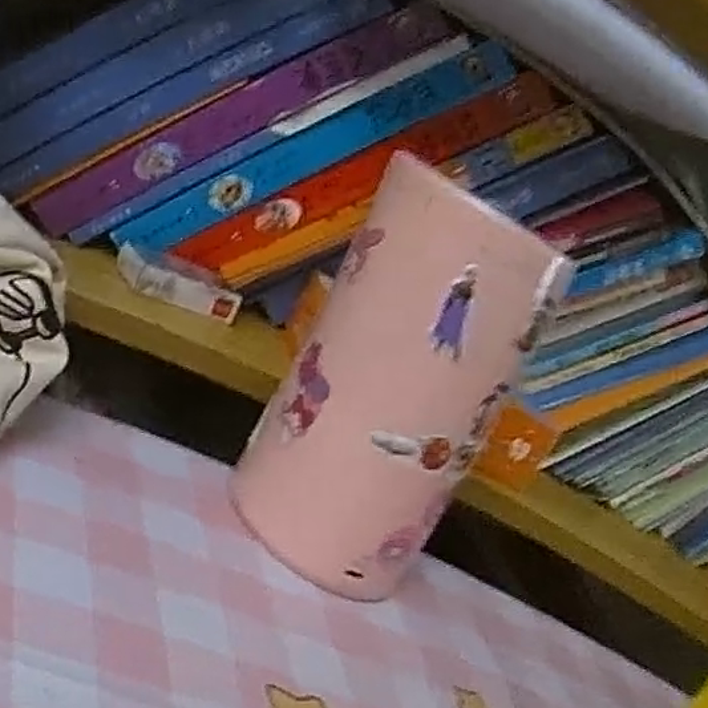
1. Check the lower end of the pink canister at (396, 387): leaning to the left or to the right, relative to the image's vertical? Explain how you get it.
Ends: lower (290, 567); upper (489, 203)
Result: to the left
